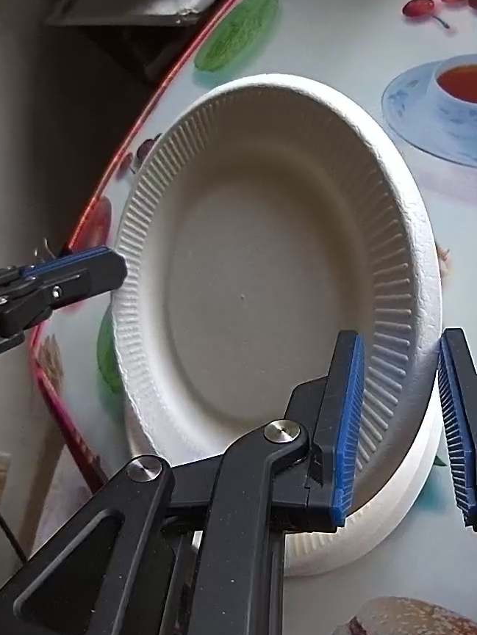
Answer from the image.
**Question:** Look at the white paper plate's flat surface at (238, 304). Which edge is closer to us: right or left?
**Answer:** right

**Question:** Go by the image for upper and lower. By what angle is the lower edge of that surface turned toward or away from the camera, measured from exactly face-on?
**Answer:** 3 deg toward

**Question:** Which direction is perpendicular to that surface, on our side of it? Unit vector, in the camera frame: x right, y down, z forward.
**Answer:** x=-0.70, y=-0.01, z=-0.71

